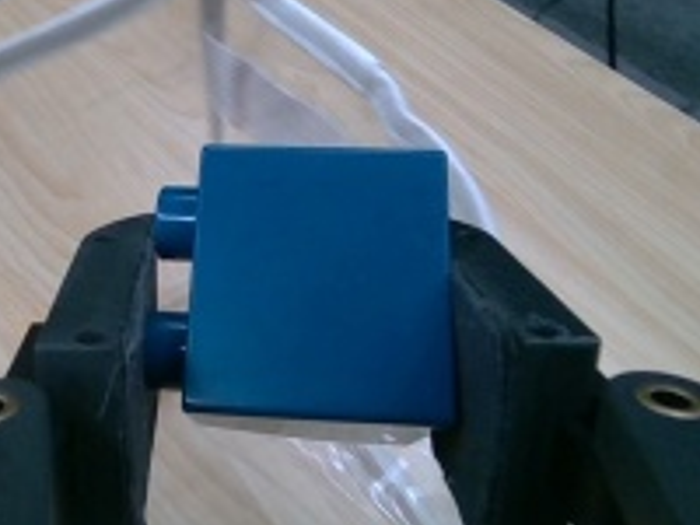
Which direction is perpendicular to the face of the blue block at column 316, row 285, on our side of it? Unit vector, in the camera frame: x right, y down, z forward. x=0.10, y=-0.29, z=-0.95
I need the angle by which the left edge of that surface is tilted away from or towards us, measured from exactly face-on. 4 degrees towards.
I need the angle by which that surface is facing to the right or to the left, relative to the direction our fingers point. 5 degrees left.
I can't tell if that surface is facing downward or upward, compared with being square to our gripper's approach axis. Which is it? Up.
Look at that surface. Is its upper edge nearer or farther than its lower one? Farther.
